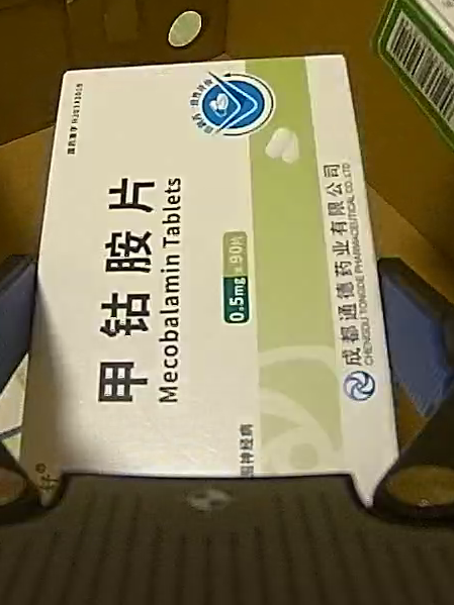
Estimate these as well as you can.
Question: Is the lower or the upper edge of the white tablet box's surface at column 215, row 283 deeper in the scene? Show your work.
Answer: Normal (right, down, forward): [-0.06, -0.38, -0.92]
Result: upper

